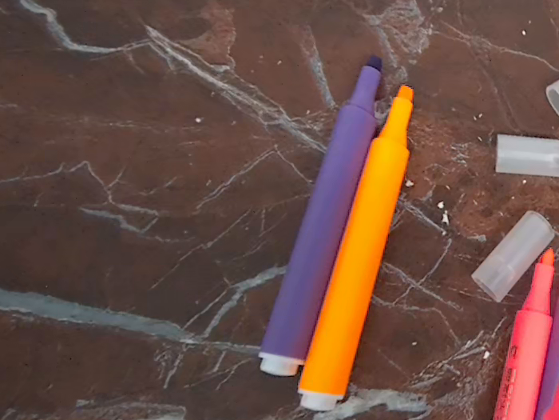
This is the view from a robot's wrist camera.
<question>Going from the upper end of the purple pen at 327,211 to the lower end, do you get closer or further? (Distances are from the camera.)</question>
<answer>closer</answer>
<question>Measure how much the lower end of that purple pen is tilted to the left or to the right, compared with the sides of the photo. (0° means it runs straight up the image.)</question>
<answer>to the left by 18 degrees</answer>
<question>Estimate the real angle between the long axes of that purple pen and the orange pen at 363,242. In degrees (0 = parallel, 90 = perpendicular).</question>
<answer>1 degree</answer>
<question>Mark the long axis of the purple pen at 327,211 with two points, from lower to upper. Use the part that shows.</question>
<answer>275,375 and 376,57</answer>
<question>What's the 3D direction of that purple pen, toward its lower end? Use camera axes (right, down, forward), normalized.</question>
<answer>[-0.30, 0.93, -0.19]</answer>
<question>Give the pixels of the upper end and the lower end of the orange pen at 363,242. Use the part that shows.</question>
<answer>408,87 and 316,410</answer>
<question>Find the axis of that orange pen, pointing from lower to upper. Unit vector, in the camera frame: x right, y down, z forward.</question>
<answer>[0.30, -0.93, 0.21]</answer>
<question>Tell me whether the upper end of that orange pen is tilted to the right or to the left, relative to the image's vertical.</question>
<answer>to the right</answer>
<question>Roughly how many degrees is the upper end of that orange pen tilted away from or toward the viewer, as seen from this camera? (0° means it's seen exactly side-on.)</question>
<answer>away from the viewer by 12 degrees</answer>
